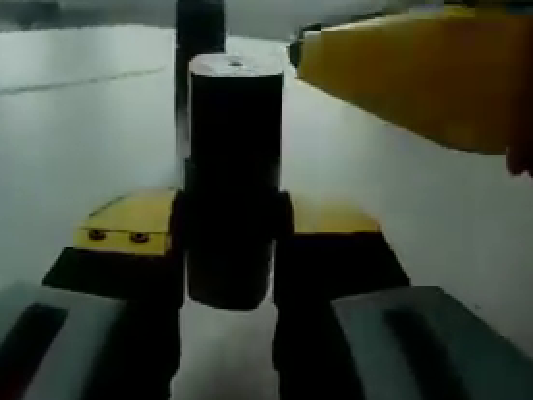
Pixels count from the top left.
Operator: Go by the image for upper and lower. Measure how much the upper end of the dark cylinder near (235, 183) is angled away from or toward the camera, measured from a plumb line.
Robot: Away from the camera by 5°.
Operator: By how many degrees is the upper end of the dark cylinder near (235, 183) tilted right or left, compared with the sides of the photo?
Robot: Right by 4°.
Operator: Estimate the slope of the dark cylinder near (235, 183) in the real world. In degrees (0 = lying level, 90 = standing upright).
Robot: 85°.
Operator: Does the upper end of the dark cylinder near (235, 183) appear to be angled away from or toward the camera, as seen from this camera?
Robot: Toward the camera.
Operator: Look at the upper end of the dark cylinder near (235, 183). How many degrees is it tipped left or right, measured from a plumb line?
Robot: Right by 2°.
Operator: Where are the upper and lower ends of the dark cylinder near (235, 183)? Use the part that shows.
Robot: (243, 55) and (224, 309)
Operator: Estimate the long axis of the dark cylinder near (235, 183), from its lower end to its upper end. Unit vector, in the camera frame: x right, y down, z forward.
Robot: (0.08, -0.91, -0.40)
